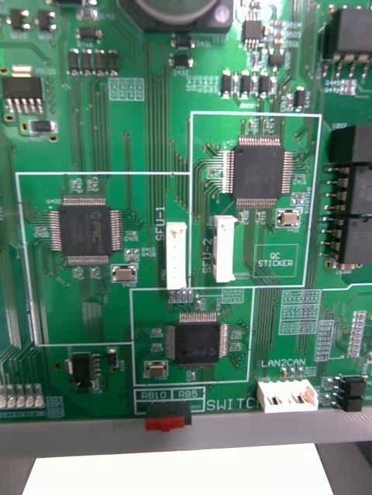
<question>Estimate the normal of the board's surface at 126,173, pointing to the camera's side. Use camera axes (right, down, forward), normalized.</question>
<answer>x=0.08, y=0.24, z=-0.97</answer>
